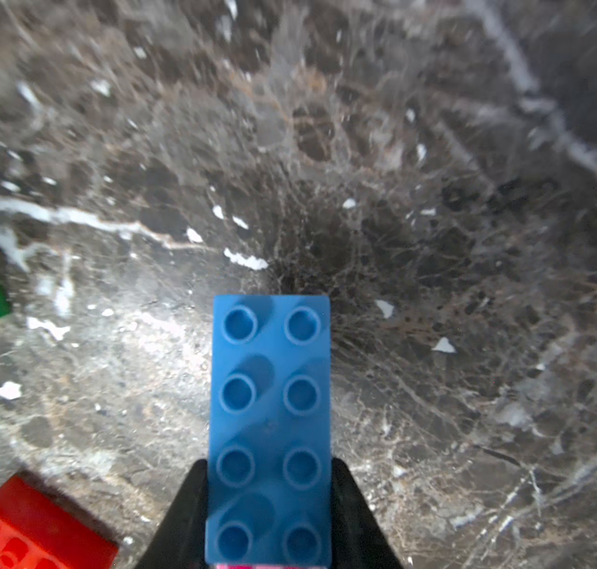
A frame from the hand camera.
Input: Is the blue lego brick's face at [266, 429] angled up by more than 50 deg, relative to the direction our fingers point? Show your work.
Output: Normal (right, down, forward): x=0.06, y=-0.14, z=-0.99
Fingers: x=-0.09, y=-0.43, z=0.90
Result: no
